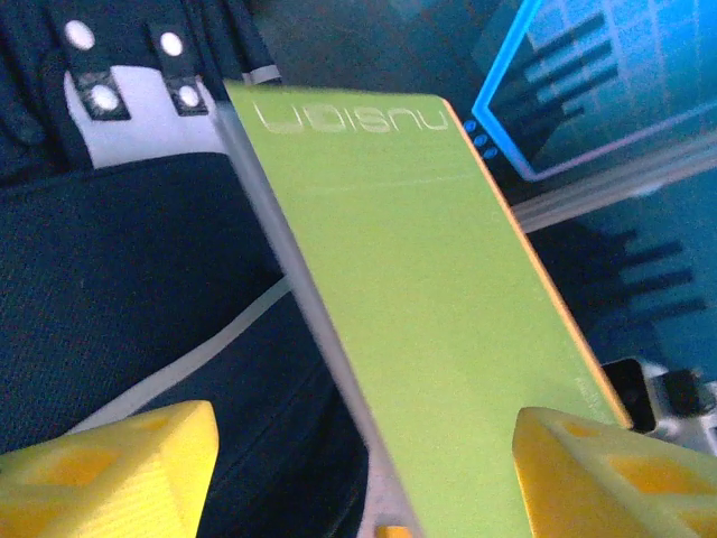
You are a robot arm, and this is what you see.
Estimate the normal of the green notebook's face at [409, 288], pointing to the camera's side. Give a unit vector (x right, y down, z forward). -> [0.41, -0.40, -0.82]
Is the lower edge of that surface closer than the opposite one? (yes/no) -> Yes
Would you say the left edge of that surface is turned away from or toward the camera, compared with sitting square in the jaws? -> Toward
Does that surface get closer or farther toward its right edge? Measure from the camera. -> Farther
